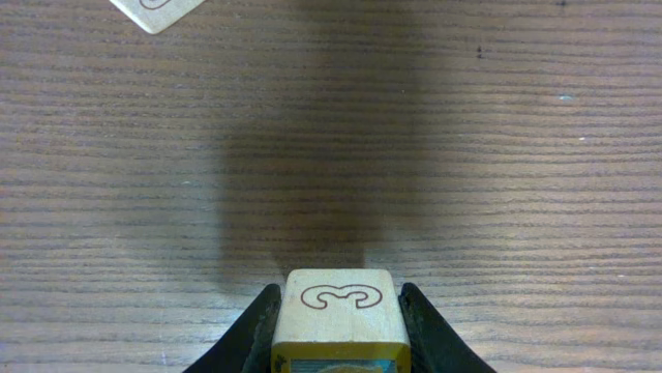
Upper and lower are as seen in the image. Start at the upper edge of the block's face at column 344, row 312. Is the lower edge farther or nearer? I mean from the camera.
Nearer.
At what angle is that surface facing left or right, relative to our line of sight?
4 degrees right.
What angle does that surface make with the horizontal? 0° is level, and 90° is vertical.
76 degrees.
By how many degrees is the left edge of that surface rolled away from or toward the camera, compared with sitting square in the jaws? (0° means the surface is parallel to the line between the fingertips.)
1 degree toward.
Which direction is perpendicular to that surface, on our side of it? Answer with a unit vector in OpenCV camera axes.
x=0.02, y=-0.96, z=-0.29
